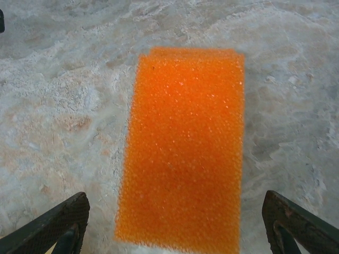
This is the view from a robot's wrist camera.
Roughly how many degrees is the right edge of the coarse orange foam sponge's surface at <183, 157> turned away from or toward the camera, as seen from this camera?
7° toward
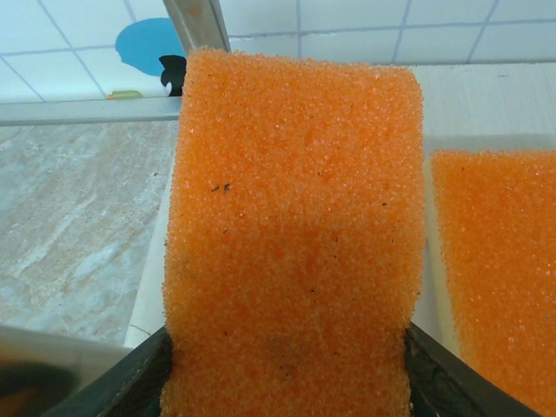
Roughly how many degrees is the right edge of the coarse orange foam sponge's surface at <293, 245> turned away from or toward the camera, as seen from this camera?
5° away
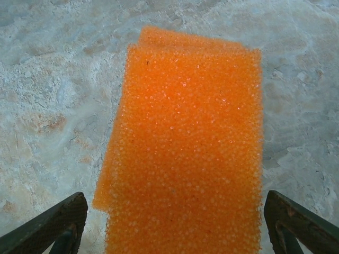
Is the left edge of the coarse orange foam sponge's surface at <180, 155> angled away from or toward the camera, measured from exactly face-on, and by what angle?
1° away
